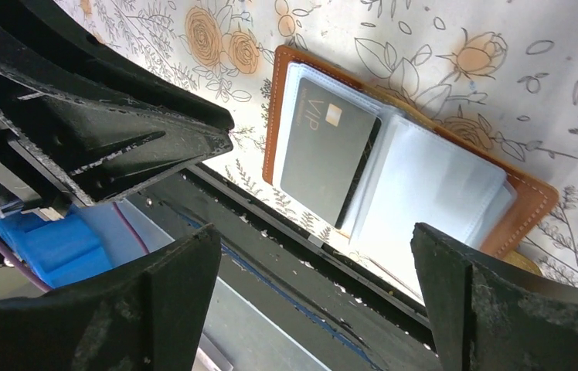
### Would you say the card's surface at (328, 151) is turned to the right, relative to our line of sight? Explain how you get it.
Normal (right, down, forward): (-0.65, 0.41, -0.64)
Result: no

